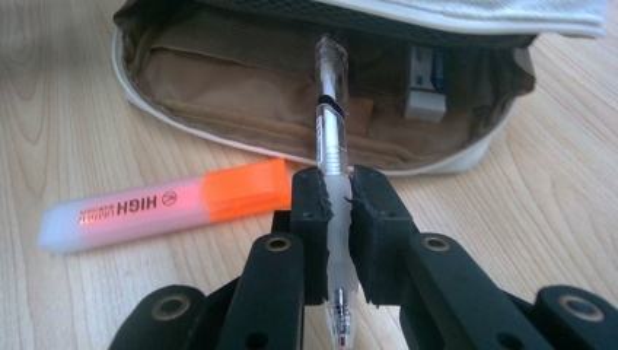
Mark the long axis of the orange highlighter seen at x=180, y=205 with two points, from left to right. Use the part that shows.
x=37, y=237 and x=288, y=180
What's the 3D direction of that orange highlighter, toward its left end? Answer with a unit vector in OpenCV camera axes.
(-0.97, 0.22, -0.02)
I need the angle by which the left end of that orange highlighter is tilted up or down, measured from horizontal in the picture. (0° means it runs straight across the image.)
down by 13°
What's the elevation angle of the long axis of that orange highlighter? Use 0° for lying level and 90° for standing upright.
0°
